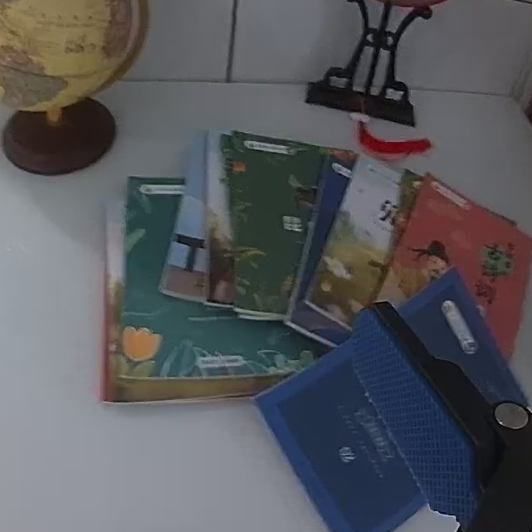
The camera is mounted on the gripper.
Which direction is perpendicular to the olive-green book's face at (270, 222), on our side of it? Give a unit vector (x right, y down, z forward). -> (0.26, -0.56, -0.78)
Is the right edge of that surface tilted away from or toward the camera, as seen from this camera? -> away
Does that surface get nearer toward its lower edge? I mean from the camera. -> yes
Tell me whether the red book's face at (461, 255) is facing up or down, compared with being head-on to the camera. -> up
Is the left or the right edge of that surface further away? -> right
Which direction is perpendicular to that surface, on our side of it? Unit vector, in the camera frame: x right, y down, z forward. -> (0.30, -0.49, -0.82)
